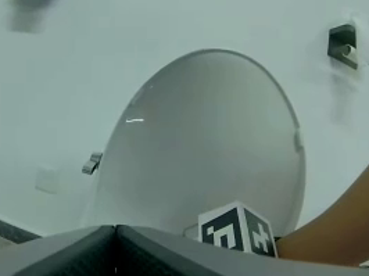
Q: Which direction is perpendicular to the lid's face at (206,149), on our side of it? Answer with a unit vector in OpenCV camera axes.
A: (0.24, 0.00, -0.97)
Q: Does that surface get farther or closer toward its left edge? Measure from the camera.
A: closer
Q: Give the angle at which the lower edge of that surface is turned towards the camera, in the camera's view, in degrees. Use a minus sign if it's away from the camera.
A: -3
